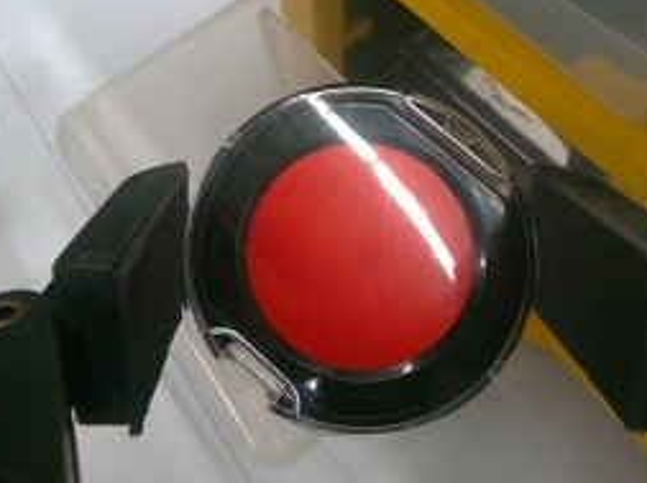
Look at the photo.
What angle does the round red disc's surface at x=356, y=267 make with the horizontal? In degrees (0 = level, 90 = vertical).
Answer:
15 deg
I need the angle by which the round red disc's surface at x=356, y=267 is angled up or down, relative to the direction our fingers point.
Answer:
31 deg up
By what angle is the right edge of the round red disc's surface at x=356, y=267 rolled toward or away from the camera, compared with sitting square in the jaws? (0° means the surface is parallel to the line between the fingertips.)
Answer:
2 deg toward
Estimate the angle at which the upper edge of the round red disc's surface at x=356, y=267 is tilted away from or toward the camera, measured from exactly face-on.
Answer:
3 deg away
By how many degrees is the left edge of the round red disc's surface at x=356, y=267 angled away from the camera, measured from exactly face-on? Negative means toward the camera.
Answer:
-4
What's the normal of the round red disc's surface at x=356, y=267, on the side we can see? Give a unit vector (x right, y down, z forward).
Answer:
x=0.01, y=-0.10, z=-0.99
